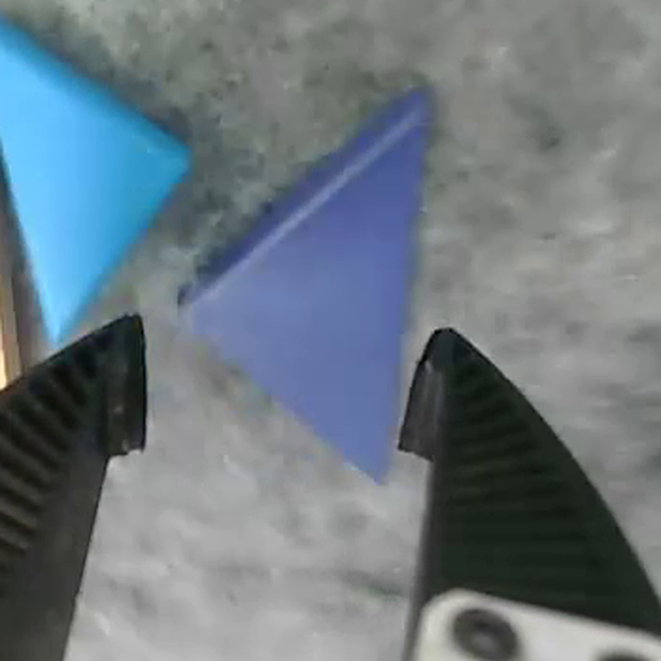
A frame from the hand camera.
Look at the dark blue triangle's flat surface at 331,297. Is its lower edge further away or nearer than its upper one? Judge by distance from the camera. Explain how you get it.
Normal (right, down, forward): x=0.12, y=0.54, z=-0.84
Result: further away

